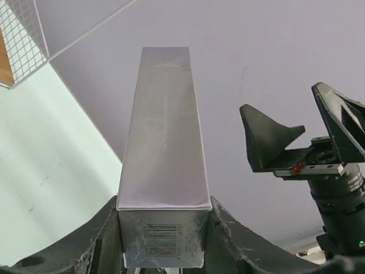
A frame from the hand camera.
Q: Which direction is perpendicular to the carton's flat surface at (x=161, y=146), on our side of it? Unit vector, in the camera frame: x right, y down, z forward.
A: (0.03, -0.80, -0.60)
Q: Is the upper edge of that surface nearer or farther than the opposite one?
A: farther
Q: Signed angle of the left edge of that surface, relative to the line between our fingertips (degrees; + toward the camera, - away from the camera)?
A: 1
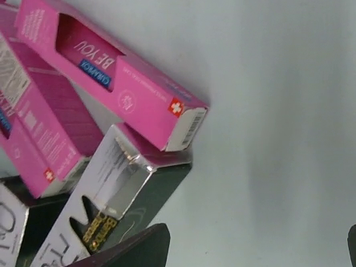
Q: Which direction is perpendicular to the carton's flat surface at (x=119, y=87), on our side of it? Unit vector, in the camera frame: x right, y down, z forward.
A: (-0.56, 0.01, -0.83)
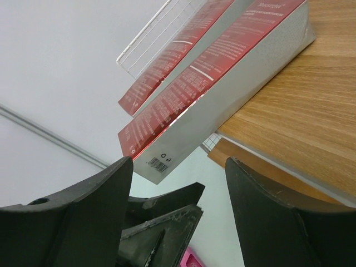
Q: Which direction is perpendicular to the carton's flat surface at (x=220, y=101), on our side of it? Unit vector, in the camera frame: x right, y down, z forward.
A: (0.35, 0.50, -0.79)
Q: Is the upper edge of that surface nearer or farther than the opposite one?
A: nearer
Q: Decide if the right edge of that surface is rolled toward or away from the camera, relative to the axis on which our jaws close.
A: away
